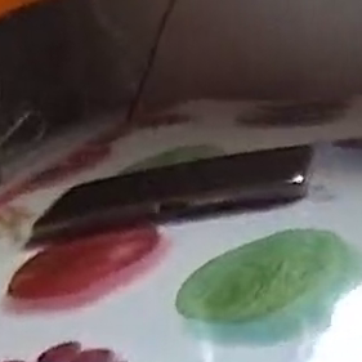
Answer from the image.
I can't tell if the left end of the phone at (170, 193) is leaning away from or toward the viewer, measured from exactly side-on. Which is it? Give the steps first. Ends: left (26, 225); right (316, 170)
Axis, right to left (right, down, forward): [-0.96, 0.16, 0.25]
Result: Away from the viewer.
